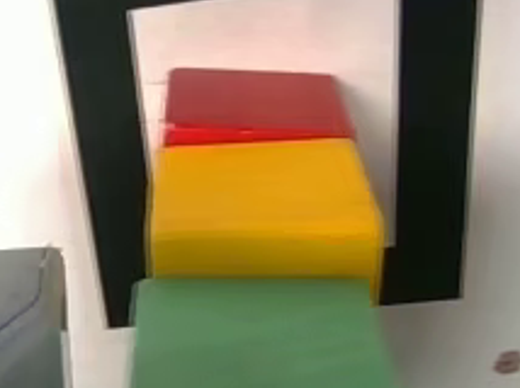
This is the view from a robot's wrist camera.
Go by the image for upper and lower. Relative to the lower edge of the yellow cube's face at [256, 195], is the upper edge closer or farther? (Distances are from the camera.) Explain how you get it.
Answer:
Normal (right, down, forward): [0.01, -0.89, -0.46]
Result: Farther.
